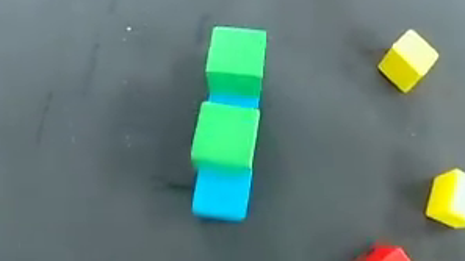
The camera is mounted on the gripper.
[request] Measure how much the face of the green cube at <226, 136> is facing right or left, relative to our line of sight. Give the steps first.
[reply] Normal (right, down, forward): [-0.01, -0.31, -0.95]
Result: 2 degrees left
